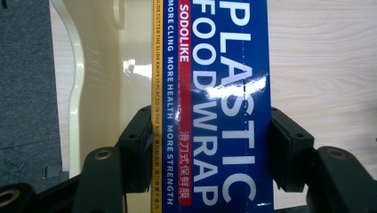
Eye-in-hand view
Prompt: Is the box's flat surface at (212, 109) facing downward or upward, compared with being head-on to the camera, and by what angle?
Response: 4 degrees up

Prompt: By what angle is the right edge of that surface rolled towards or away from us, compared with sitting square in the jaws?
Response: 4 degrees away

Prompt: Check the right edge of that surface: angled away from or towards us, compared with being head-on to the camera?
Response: away

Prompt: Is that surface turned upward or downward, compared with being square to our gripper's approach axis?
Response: up

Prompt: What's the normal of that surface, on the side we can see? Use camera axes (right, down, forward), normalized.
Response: [0.07, -0.09, -0.99]

